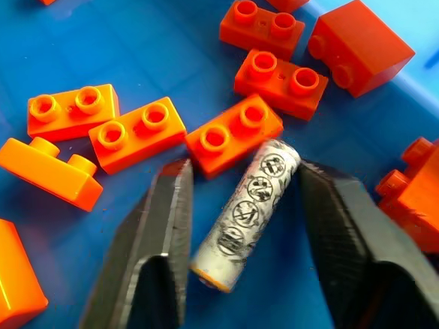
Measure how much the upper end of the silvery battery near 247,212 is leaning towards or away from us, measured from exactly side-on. 16° away
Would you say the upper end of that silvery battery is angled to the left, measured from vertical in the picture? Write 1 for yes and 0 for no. 0
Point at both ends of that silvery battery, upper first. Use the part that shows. 287,144 and 205,283
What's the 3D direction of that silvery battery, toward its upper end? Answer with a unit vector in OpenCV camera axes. x=0.52, y=-0.78, z=0.34
